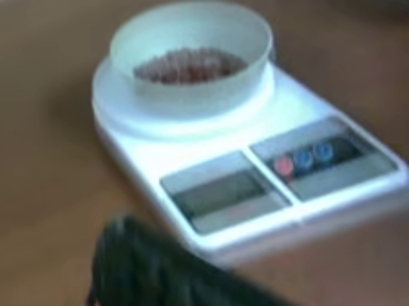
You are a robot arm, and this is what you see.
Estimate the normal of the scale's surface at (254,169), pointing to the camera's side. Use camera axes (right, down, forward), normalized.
x=-0.01, y=-0.62, z=-0.78
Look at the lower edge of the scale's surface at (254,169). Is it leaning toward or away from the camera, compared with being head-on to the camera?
Toward.
